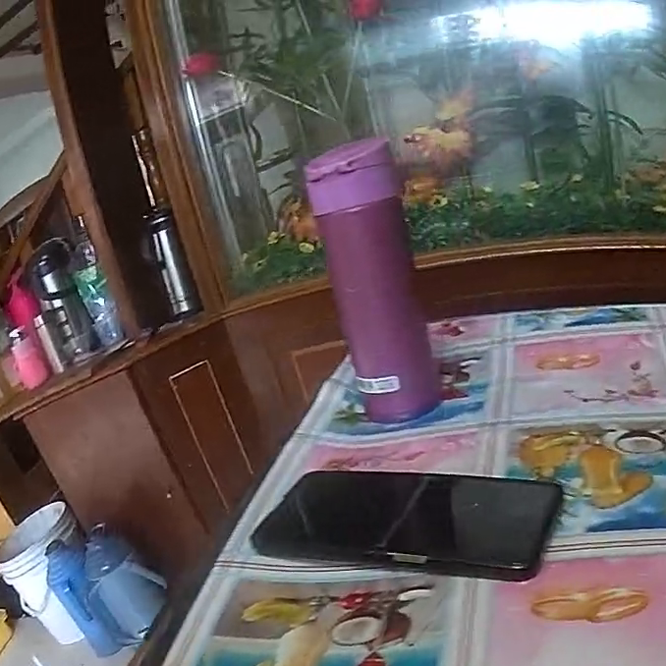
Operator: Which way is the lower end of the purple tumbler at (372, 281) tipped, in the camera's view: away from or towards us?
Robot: Away.
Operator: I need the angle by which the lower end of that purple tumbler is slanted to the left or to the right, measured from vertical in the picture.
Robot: Right by 12 degrees.
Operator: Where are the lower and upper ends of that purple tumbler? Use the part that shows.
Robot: (403, 421) and (344, 144)
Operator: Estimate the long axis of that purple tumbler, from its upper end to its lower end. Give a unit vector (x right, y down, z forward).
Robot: x=0.26, y=0.93, z=0.25
